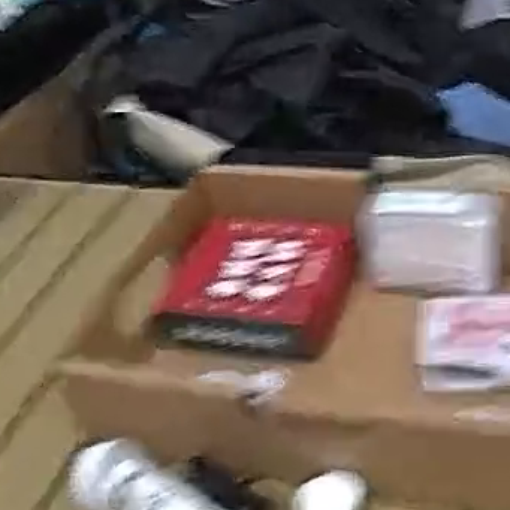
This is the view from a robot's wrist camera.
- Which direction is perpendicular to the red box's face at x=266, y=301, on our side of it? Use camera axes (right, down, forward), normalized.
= (-0.18, -0.79, -0.59)
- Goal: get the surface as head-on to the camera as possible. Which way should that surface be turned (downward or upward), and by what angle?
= Turn it 50 degrees down.
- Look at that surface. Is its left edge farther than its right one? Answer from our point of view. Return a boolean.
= True
